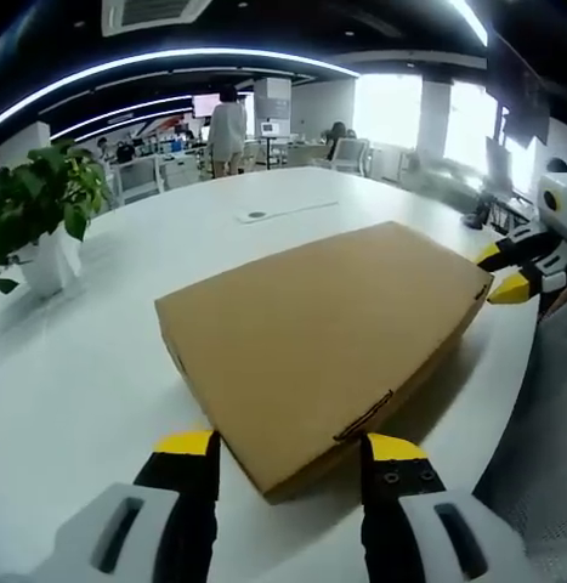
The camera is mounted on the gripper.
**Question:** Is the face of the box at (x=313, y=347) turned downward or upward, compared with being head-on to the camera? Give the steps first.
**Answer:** Normal (right, down, forward): [0.01, -0.79, -0.62]
Result: up

